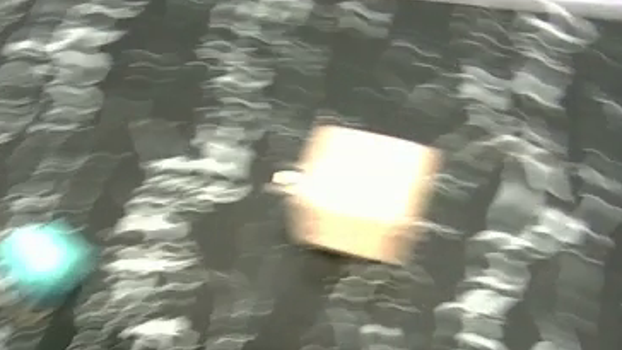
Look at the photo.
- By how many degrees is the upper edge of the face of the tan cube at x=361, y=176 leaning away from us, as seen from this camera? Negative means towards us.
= 32
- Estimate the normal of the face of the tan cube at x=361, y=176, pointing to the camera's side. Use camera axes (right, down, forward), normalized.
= x=-0.03, y=-0.53, z=-0.85
